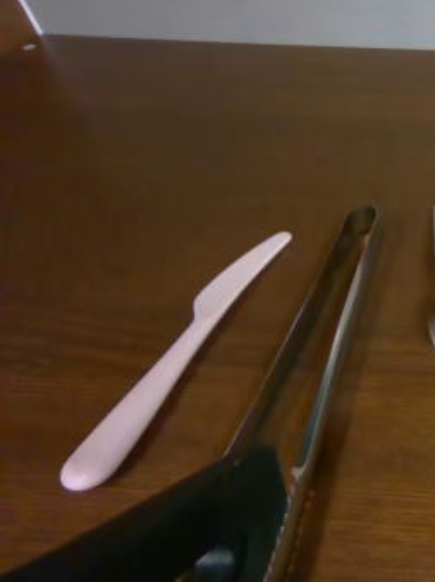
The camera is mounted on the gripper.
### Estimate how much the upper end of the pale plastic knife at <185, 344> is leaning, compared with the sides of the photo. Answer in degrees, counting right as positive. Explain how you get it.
Ends: upper <276, 225>; lower <72, 490>
Result: 38

